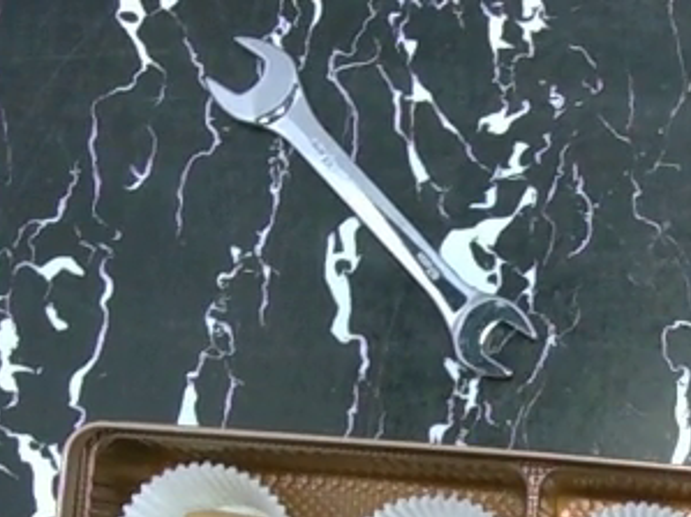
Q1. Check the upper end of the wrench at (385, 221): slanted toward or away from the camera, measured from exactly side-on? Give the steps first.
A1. Ends: upper (224, 48); lower (520, 367)
Axis, lower to upper (right, down, forward): x=-0.61, y=-0.69, z=0.38
Result: away

